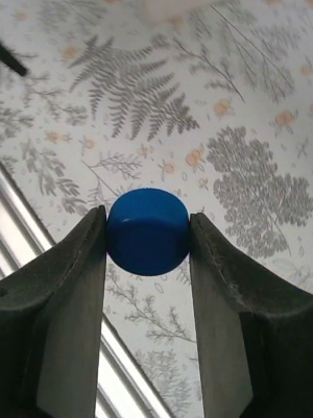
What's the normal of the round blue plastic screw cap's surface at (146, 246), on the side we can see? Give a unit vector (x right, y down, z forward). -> x=-0.02, y=0.54, z=-0.84
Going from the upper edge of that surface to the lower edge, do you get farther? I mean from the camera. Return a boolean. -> True
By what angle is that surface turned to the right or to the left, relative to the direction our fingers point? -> 1 degree left.
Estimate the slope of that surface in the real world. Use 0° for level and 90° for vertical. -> 37 degrees.
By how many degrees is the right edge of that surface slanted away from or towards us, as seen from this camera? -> 3 degrees towards.
